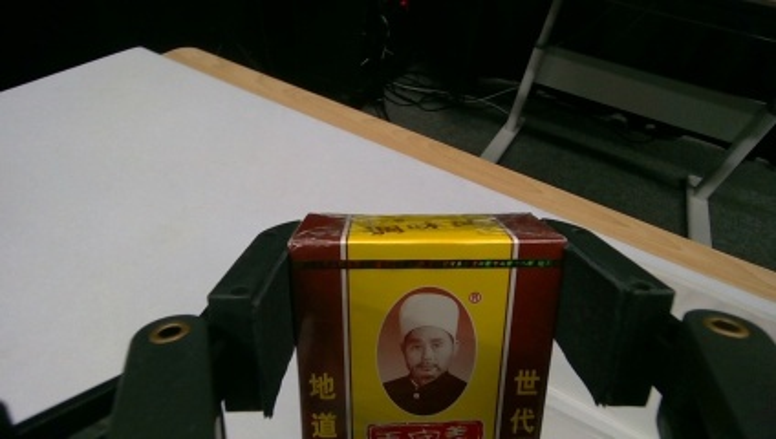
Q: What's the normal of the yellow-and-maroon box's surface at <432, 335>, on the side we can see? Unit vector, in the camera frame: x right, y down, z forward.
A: (0.02, 0.25, -0.97)
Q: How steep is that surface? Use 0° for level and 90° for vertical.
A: 59°
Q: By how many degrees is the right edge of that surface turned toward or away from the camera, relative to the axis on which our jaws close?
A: away from the camera by 1°
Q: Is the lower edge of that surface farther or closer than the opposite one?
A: farther
